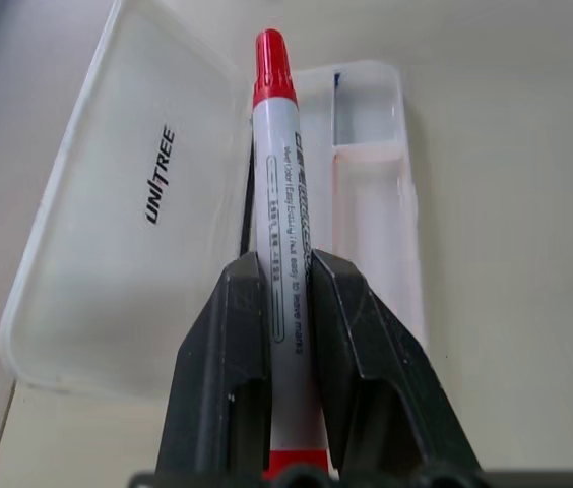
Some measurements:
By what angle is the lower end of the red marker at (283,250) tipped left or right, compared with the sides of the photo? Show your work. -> Ends: lower (296,475); upper (270,29)
Result: right by 3°
